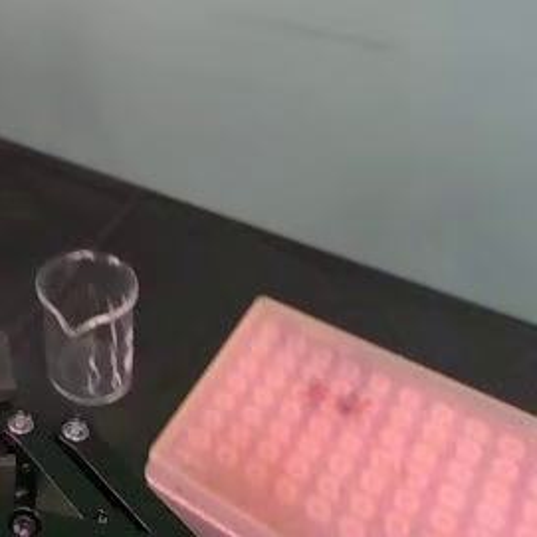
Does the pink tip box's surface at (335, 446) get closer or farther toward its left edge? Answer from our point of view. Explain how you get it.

Normal (right, down, forward): [0.15, -0.69, -0.71]
Result: Closer.

